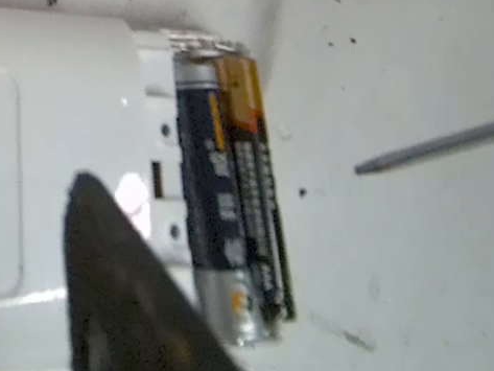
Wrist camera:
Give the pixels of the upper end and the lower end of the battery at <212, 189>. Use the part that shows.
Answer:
<197, 55> and <228, 344>
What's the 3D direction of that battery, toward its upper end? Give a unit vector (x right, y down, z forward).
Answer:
x=-0.03, y=-0.99, z=-0.12
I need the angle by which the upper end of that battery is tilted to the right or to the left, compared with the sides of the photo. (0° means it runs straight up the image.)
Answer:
6 degrees to the left
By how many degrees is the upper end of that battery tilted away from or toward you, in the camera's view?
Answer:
7 degrees toward me
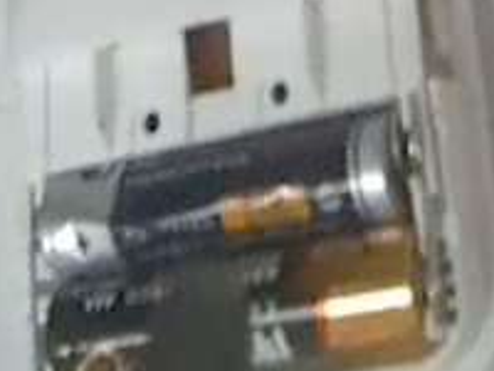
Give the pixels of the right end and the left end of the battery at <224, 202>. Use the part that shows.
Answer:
<409, 158> and <31, 248>
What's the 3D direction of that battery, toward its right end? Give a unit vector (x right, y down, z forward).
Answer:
x=0.88, y=-0.16, z=-0.44
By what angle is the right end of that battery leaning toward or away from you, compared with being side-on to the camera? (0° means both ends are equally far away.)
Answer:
27 degrees toward me
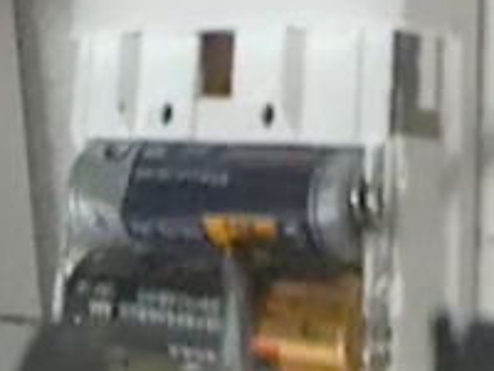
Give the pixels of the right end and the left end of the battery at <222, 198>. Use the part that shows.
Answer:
<376, 209> and <68, 187>
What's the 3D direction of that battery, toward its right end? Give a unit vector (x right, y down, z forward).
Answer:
x=0.75, y=0.04, z=-0.66
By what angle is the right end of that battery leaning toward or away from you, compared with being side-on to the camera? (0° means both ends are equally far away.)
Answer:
42 degrees toward me
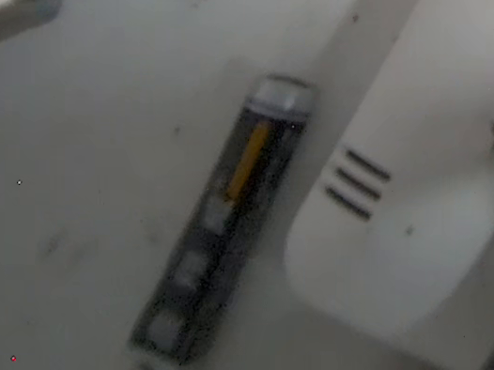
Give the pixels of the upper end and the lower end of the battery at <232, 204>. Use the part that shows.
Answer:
<290, 77> and <161, 360>
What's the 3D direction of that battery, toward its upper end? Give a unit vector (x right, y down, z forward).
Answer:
x=0.32, y=-0.90, z=-0.29
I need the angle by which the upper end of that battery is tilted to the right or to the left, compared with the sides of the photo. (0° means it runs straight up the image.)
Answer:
24 degrees to the right
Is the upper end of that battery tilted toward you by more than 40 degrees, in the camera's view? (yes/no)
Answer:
no
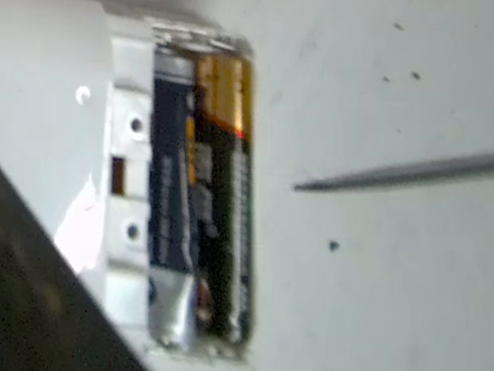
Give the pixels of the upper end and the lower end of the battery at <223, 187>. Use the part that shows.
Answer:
<222, 53> and <225, 341>
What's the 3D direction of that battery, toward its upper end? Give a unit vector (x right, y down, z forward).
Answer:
x=0.12, y=-0.98, z=-0.14
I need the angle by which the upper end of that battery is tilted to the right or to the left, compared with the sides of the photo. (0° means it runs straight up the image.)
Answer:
1 degree to the left
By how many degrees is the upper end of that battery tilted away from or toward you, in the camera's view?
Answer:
9 degrees toward me
